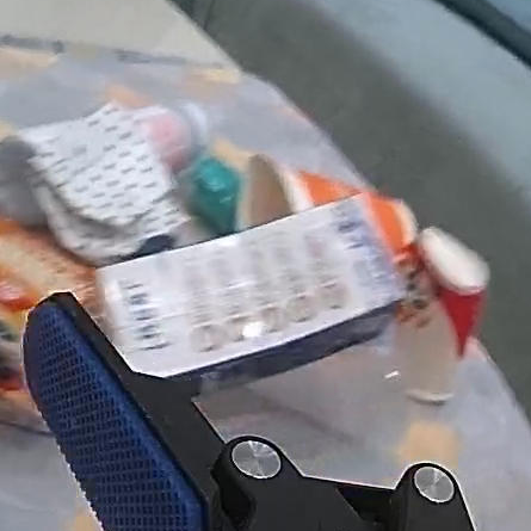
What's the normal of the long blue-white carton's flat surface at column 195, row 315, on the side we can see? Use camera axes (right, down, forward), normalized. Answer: (0.25, -0.47, -0.85)
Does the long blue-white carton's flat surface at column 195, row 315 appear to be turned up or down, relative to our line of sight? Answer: Up.
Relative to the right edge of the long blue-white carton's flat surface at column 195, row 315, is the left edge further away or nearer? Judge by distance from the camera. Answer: Nearer.
